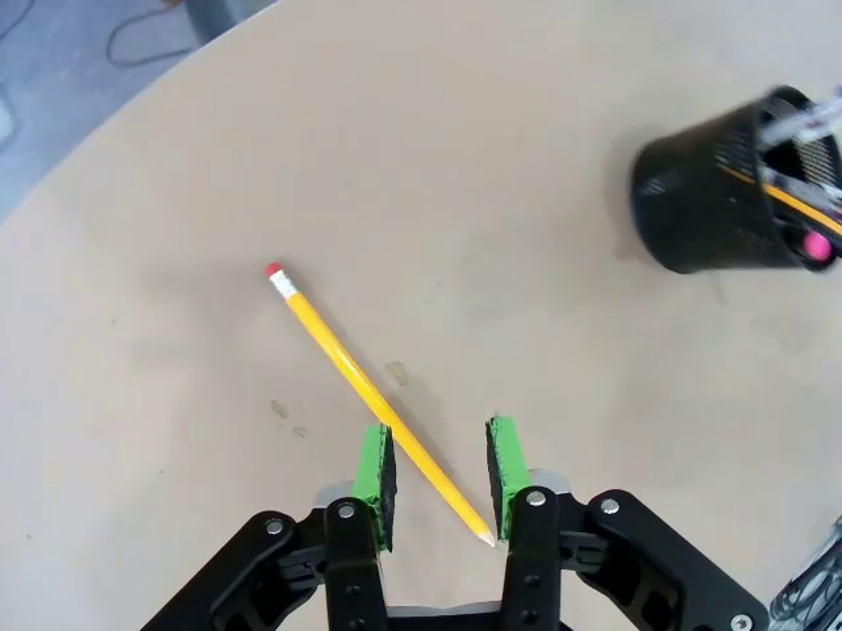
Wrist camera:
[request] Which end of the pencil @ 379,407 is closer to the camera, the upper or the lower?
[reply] the upper end
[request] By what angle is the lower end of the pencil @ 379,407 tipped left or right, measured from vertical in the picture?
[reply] 39° right
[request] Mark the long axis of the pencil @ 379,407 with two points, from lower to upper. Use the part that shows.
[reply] 495,544 and 270,264
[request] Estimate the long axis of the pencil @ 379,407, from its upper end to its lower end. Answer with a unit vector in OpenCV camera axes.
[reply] x=0.59, y=0.80, z=0.16
